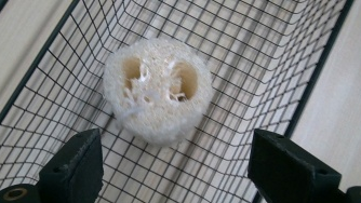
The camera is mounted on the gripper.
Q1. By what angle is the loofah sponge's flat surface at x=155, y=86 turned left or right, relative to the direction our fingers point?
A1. right by 5 deg

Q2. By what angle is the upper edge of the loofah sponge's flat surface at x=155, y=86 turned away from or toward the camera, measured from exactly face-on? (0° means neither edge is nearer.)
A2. away by 29 deg

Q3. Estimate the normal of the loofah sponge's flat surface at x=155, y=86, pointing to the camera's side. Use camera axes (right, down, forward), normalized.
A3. x=0.17, y=-0.43, z=-0.89

